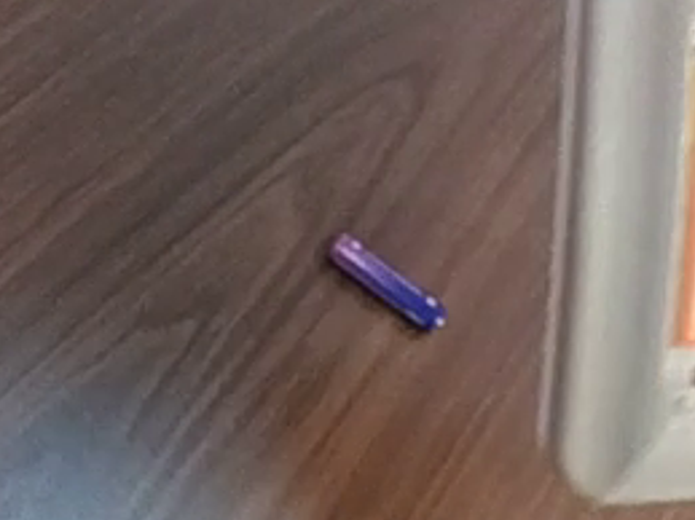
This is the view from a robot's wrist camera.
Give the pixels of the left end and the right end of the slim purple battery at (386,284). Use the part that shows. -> (331,243) and (442,325)
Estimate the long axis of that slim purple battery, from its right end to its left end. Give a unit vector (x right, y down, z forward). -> (-0.80, -0.59, 0.10)
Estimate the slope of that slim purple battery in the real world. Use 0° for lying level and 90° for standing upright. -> 2°
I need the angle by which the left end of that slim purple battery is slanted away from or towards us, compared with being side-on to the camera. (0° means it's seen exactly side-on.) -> 3° away
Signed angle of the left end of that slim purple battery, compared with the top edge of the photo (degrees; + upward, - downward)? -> 36
